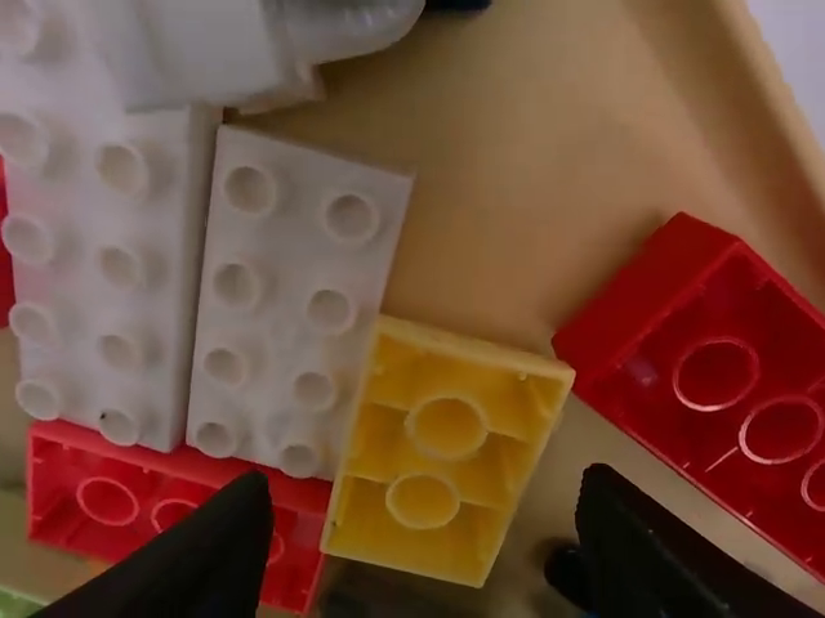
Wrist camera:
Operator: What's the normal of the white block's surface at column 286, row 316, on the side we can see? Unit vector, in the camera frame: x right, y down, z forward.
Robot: x=-0.08, y=0.36, z=-0.93
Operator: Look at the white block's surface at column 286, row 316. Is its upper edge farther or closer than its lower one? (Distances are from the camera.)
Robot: closer
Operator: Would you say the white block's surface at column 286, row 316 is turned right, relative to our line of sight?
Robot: no
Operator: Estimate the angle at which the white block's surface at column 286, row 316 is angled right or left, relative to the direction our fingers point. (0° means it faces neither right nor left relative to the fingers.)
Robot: left by 3°
